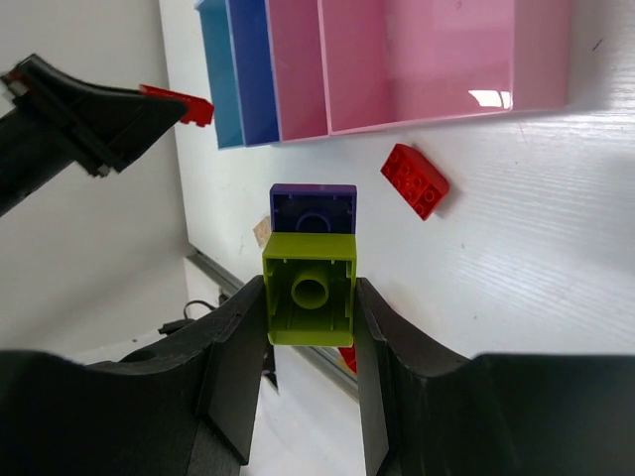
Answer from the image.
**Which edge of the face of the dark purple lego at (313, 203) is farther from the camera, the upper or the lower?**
the lower edge

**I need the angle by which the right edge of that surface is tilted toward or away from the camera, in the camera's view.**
toward the camera by 7 deg

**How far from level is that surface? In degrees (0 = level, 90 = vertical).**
47 deg

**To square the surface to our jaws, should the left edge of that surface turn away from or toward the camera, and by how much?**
turn it toward the camera by 4 deg

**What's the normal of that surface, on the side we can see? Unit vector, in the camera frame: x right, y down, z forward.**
[-0.10, 0.43, -0.90]

